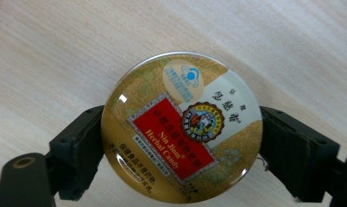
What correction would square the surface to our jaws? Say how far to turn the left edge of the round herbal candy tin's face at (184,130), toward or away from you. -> Turn it 2 degrees toward me
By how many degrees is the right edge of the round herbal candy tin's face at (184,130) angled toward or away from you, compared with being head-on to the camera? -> 4 degrees away from me
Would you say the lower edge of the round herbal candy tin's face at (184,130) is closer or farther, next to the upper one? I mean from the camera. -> Farther
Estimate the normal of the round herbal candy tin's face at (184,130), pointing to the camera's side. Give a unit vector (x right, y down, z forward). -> (0.01, 0.23, -0.97)
